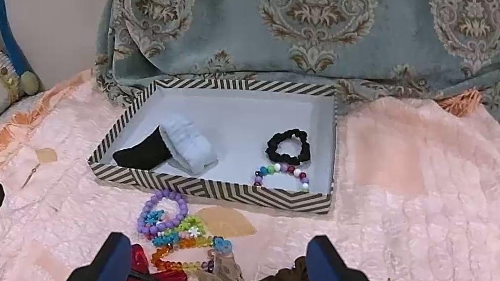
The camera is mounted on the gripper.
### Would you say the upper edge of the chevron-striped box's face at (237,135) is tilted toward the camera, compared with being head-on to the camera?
no

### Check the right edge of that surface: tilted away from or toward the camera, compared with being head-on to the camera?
toward

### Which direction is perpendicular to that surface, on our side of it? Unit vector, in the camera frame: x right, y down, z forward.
[-0.09, -0.75, -0.66]

